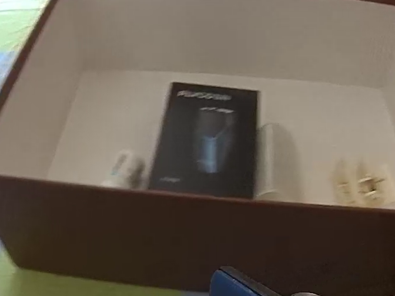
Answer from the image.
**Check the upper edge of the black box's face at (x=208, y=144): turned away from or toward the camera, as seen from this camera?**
away from the camera

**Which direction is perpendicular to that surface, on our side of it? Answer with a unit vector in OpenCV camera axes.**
x=0.04, y=-0.66, z=-0.75

